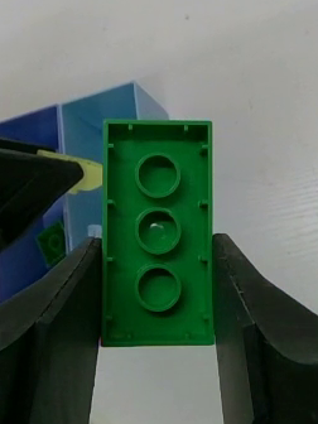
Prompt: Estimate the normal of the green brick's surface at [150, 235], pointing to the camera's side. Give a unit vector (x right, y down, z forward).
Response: [0.03, -0.13, -0.99]

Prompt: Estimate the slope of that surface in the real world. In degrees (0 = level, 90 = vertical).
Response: 26 degrees.

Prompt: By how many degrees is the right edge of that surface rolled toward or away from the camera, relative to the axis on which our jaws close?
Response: 4 degrees away.

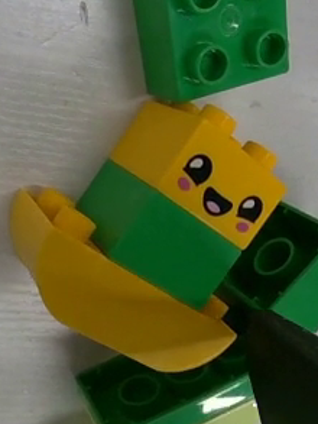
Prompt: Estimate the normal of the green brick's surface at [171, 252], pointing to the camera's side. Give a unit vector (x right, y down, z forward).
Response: [0.40, 0.31, -0.86]

